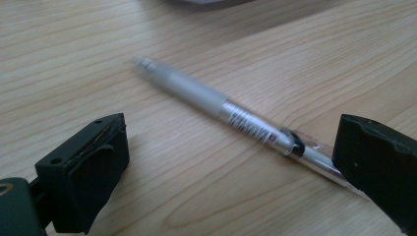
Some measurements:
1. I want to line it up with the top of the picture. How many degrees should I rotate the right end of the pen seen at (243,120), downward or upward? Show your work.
Ends: right (371,191); left (135,60)
Result: Turn it up by 29°.
